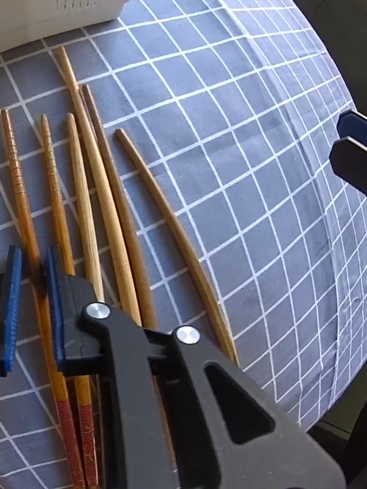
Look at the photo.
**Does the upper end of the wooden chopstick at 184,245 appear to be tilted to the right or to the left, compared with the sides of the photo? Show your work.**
Ends: upper 118,129; lower 234,367
Result: left

